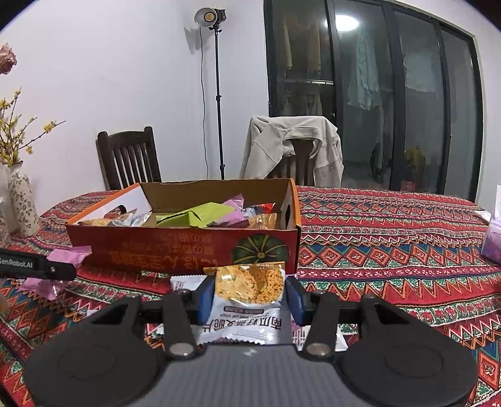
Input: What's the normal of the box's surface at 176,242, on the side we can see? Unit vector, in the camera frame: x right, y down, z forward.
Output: x=-0.13, y=0.36, z=-0.92
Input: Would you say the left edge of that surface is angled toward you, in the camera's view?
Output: No
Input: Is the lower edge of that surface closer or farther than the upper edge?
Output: Farther
